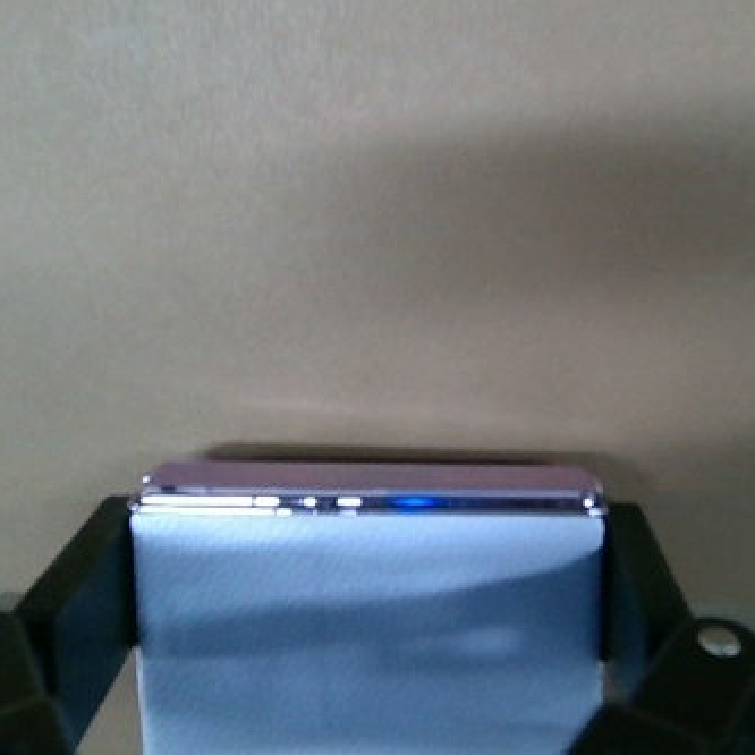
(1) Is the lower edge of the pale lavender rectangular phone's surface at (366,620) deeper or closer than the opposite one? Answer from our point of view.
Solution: Deeper
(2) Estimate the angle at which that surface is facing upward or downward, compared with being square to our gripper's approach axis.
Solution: 0 degrees
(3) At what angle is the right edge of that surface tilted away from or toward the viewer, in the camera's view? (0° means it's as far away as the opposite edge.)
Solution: Toward by 6 degrees
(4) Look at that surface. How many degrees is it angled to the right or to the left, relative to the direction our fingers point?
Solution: Left by 1 degree
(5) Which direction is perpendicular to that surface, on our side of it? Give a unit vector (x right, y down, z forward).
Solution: [-0.08, 0.30, -0.95]
